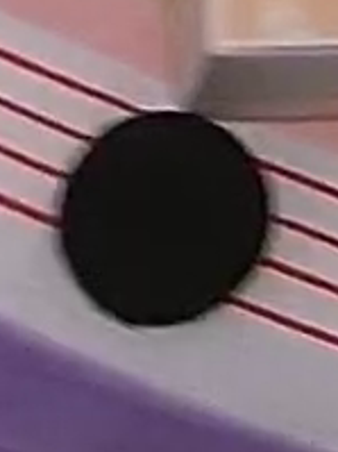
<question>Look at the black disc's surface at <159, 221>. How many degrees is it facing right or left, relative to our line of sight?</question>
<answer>4° right</answer>
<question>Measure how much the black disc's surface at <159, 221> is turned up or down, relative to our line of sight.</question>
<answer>14° up</answer>
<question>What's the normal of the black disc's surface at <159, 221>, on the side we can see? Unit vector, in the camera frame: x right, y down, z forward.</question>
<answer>x=0.08, y=-0.24, z=-0.97</answer>
